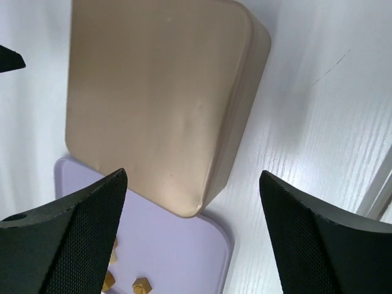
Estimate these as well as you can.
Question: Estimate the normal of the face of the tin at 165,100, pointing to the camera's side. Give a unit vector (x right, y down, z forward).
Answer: x=-0.45, y=0.22, z=-0.87

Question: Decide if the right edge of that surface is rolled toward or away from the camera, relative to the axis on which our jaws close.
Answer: Toward.

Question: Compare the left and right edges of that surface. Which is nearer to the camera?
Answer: Right.

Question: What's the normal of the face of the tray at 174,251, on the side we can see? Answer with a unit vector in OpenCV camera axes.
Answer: x=-0.46, y=0.22, z=-0.86

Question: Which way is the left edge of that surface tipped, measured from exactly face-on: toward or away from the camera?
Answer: Away.

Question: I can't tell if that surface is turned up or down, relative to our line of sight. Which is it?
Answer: Down.

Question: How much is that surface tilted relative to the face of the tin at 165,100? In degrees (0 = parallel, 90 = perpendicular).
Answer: 0°.

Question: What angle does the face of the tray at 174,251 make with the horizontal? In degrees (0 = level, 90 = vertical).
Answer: 0°.

